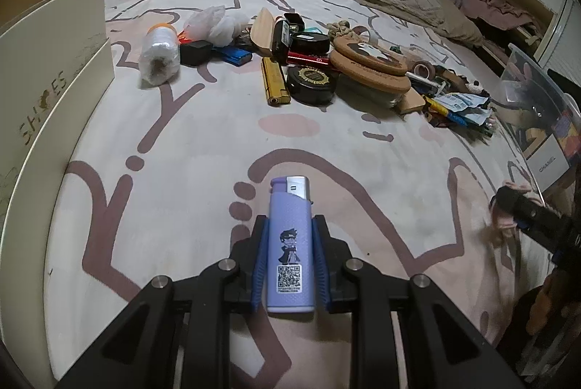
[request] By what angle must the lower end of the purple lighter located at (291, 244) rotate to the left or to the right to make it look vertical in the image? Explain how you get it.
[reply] Ends: lower (290, 313); upper (291, 176)
Result: turn it 1° right
